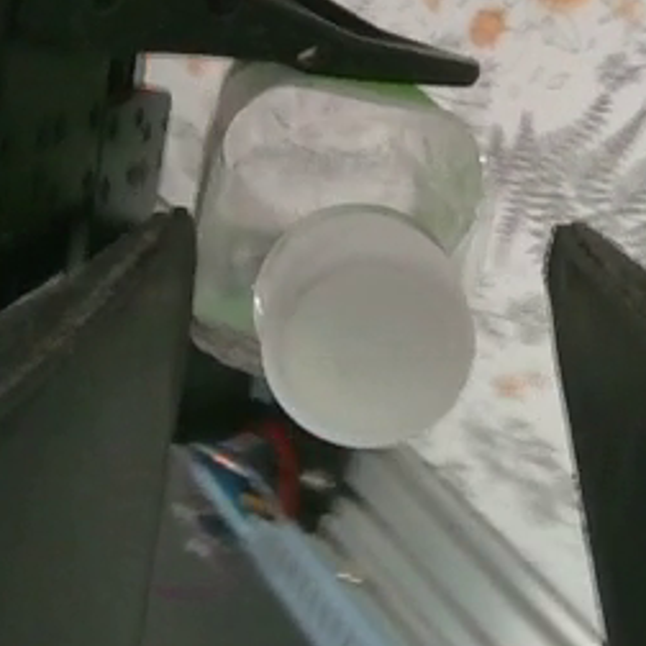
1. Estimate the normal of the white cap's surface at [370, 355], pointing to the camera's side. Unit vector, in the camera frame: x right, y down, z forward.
(0.01, 0.36, -0.93)
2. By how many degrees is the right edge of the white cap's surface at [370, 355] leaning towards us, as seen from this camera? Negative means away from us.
-3
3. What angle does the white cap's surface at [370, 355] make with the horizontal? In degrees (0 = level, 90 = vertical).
55 degrees
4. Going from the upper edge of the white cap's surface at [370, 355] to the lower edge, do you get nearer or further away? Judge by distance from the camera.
Further away
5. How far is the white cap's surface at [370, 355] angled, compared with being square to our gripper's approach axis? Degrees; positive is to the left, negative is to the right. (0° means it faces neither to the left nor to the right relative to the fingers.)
-5
